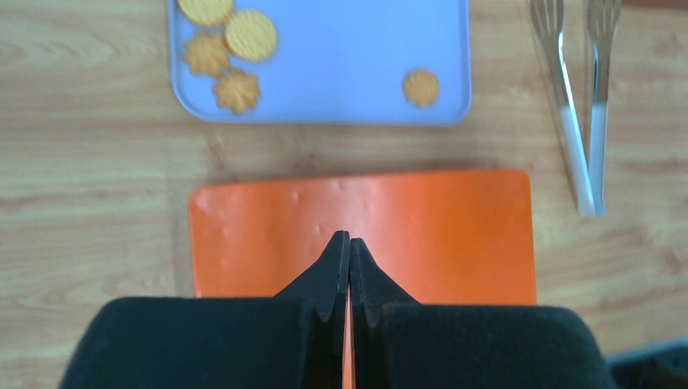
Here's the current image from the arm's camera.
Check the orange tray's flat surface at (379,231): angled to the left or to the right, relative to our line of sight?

To the right.

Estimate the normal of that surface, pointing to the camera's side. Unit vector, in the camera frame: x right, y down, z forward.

x=0.26, y=0.02, z=-0.97

